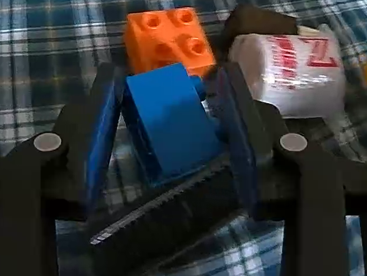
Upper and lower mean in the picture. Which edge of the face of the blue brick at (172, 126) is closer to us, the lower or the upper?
Lower
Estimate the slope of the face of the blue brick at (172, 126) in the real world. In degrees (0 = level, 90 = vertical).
12 degrees
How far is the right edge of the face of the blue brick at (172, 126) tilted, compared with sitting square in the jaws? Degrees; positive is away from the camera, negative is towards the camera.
2
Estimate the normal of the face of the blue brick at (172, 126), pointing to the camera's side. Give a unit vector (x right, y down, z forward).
[0.09, -0.21, -0.97]
